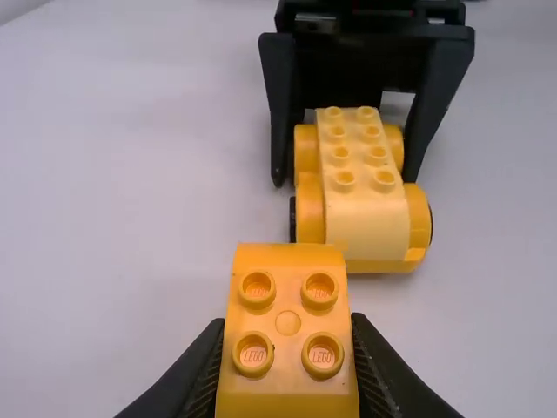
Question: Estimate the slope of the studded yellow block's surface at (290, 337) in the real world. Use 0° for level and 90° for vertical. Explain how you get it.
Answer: Normal (right, down, forward): x=-0.02, y=-0.64, z=-0.77
Up: x=-0.03, y=-0.68, z=-0.74
Result: 3°

